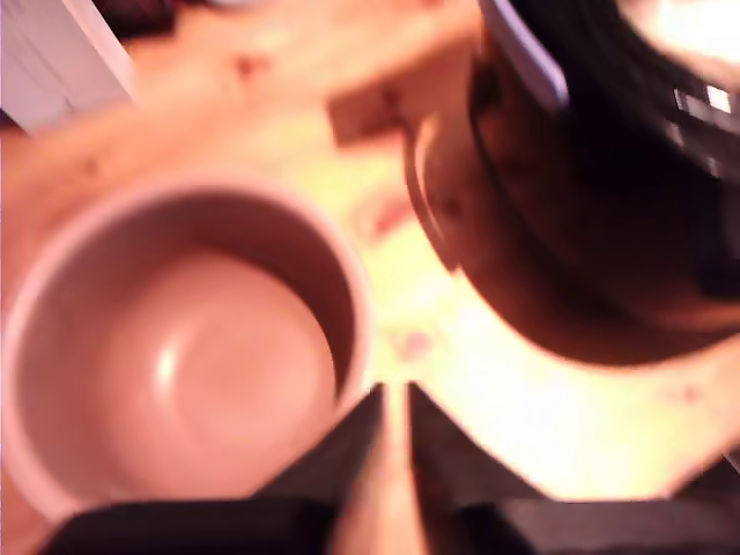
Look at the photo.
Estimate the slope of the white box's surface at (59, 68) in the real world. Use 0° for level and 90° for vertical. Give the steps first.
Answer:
Normal (right, down, forward): (0.33, 0.89, -0.32)
Up: (-0.06, -0.40, -0.92)
Result: 86°.
